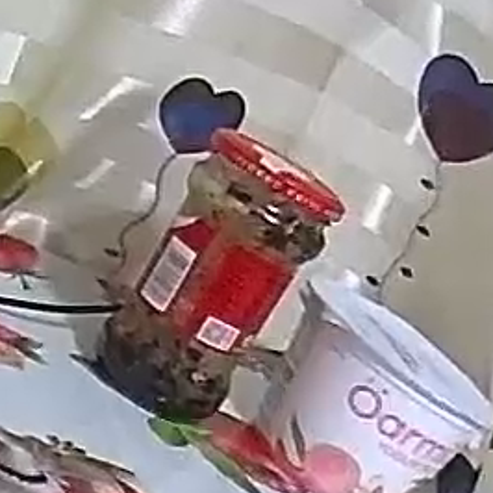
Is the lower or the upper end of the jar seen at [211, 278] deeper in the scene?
Lower.
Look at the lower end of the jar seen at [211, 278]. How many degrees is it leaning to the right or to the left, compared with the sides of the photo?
Left by 30°.
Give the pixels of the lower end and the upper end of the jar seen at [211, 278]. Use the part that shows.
[138, 403] and [282, 155]
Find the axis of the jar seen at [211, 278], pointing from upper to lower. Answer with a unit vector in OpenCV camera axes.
x=-0.50, y=0.84, z=0.19
